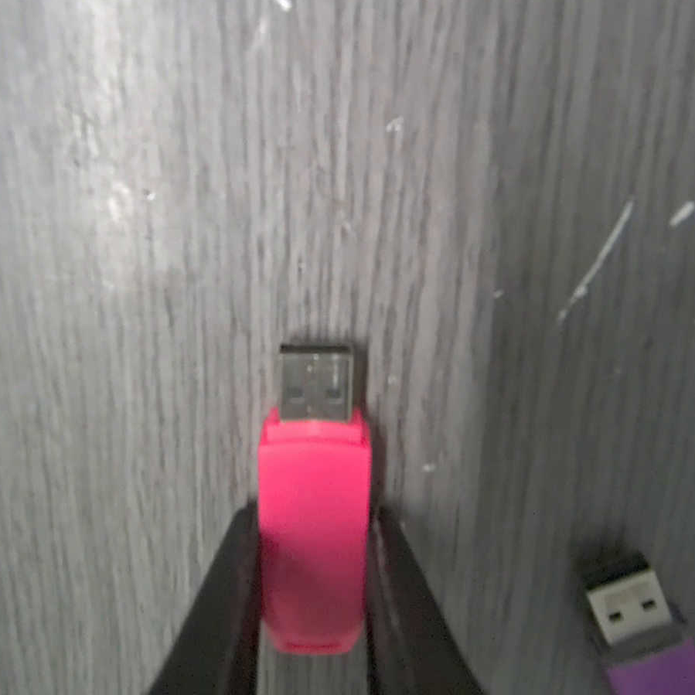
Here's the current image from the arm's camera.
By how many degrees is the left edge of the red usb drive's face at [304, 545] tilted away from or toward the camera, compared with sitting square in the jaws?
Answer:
3° away.
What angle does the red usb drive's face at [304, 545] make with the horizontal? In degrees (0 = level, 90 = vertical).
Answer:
2°.
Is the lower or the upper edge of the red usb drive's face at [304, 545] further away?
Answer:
Lower.
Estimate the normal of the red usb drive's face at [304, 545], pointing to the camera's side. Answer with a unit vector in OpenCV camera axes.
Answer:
[-0.01, 0.41, -0.91]
